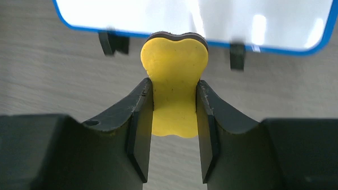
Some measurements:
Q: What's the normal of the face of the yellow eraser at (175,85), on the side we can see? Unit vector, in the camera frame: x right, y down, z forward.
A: (-0.07, 0.45, -0.89)
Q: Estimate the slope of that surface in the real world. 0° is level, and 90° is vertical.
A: 23 degrees
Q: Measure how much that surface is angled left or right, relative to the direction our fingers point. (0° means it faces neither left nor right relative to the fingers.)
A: left by 2 degrees
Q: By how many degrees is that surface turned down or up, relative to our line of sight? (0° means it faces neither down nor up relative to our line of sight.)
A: down by 24 degrees
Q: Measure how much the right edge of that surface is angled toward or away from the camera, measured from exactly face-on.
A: toward by 3 degrees
